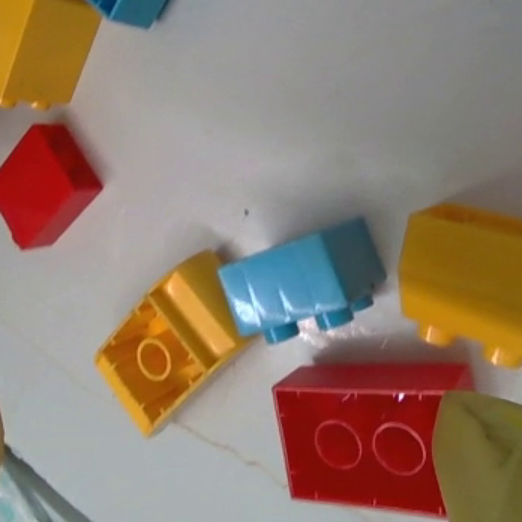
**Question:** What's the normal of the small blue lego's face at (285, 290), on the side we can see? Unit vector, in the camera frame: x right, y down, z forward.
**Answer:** (-0.46, 0.17, -0.87)

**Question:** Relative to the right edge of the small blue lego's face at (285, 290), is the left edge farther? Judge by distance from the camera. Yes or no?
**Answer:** Yes

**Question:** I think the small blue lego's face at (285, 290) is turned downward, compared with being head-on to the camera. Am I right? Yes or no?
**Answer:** Yes

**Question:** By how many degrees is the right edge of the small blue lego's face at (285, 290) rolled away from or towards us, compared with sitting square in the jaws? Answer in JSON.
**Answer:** {"direction": "towards", "degrees": 32}

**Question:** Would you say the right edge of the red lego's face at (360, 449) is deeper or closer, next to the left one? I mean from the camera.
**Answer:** Closer

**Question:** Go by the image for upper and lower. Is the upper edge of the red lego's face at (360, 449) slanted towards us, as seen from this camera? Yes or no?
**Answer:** Yes

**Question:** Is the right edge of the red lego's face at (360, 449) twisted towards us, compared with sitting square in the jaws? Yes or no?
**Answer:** Yes

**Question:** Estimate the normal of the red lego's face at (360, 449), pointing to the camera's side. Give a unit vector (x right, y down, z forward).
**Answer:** (-0.46, 0.13, -0.88)

